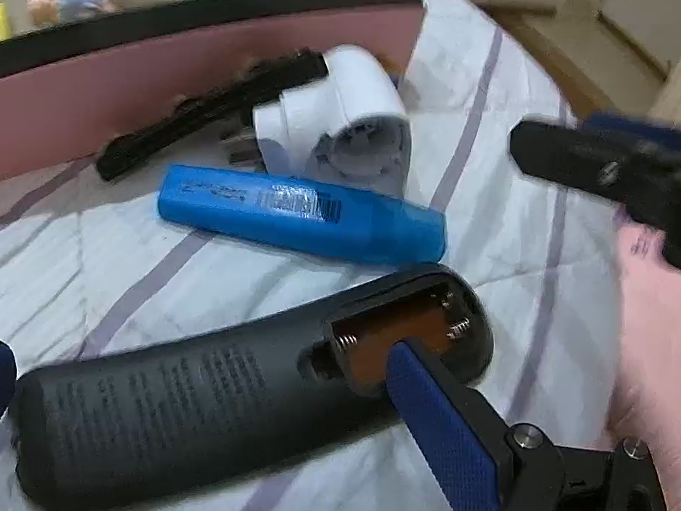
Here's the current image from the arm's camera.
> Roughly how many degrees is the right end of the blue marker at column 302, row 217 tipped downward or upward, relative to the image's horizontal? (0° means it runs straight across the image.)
11° down
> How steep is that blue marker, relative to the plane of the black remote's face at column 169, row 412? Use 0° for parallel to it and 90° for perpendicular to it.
2°
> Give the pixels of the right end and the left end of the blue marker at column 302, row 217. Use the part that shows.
column 446, row 245 and column 157, row 190
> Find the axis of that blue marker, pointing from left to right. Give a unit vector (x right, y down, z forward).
(0.97, 0.19, 0.14)
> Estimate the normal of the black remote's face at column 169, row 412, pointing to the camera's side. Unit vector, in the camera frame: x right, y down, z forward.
(0.24, -0.50, -0.83)
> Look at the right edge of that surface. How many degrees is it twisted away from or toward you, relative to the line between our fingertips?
2° toward
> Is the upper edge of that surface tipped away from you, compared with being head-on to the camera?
yes
